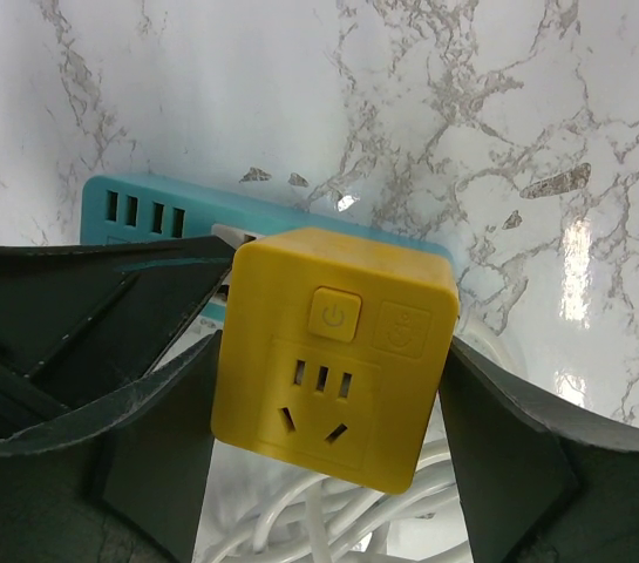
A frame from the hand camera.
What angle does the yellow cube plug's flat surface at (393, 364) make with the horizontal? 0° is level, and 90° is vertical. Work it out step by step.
Normal (right, down, forward): [-0.21, 0.15, -0.97]
Up: [-0.26, 0.24, -0.94]
Result: 6 degrees
